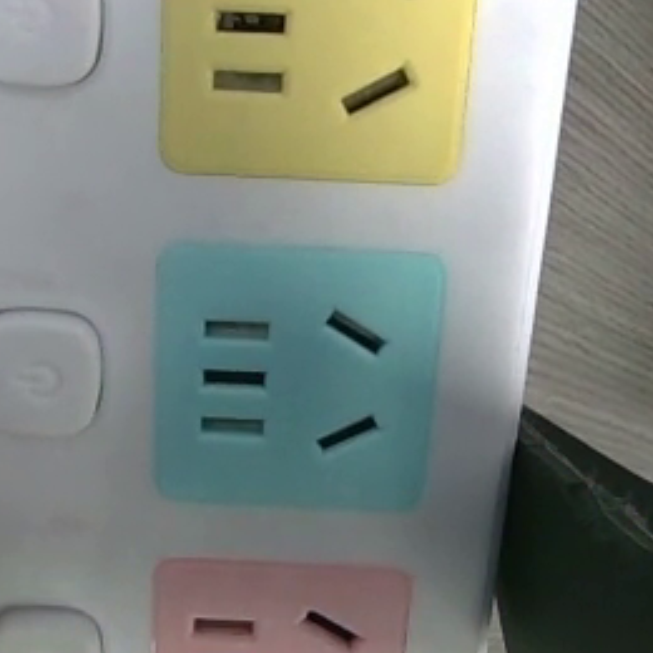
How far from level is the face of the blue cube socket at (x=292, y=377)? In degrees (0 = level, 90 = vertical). 34°
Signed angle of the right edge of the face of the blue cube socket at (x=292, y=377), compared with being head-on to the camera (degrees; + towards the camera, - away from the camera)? -3
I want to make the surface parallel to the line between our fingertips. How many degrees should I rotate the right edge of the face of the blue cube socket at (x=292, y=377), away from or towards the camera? turn it away from the camera by 1°
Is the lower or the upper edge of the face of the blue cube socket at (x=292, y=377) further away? the lower edge
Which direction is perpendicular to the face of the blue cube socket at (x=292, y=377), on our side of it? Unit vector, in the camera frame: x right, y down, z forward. x=0.09, y=0.32, z=-0.94
